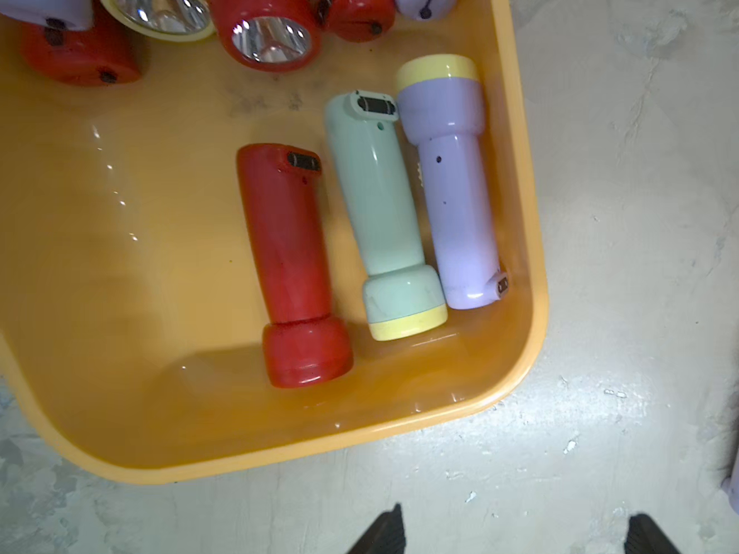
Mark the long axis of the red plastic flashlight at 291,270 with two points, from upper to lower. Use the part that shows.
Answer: 269,143 and 311,384
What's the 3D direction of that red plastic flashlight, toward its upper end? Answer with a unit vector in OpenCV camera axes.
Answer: [-0.12, -0.99, -0.02]
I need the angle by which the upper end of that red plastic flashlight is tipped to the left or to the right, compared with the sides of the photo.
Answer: 10 degrees to the left
